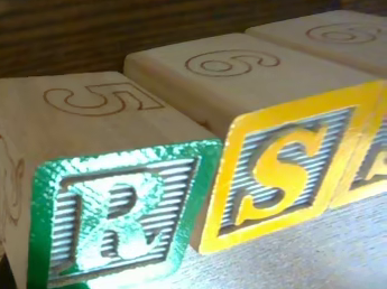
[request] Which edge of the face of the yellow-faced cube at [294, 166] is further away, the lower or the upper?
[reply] Lower.
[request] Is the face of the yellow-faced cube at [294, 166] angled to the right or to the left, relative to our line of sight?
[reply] Right.
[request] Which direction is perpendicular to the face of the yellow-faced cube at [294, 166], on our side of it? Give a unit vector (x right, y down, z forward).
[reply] (0.60, 0.48, -0.64)
